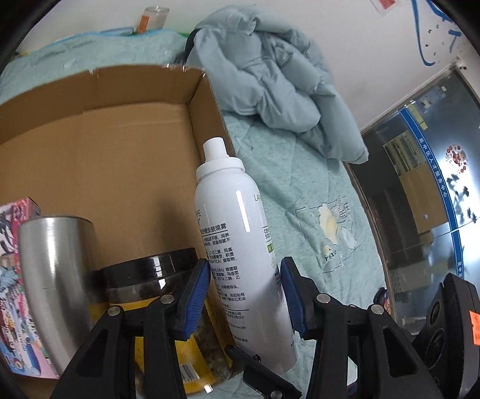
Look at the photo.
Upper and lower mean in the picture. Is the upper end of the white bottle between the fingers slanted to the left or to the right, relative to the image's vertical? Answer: Left
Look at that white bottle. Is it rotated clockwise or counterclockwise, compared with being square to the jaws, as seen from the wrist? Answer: CCW
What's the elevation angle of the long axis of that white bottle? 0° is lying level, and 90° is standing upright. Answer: 4°
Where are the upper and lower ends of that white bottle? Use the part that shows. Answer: 209,139 and 279,374
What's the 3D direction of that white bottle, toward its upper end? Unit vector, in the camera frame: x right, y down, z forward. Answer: [-0.27, -0.94, 0.19]
